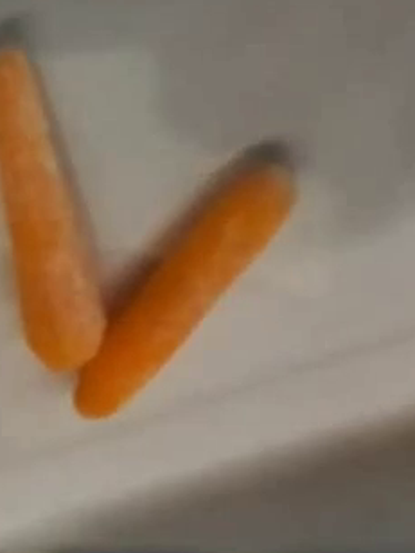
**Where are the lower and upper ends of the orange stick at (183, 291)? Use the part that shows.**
(81, 413) and (286, 166)

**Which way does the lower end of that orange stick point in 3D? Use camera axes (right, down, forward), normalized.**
x=-0.62, y=0.77, z=0.12

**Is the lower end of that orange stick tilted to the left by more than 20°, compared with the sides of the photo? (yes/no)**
yes

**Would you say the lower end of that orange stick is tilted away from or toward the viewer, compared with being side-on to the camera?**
away

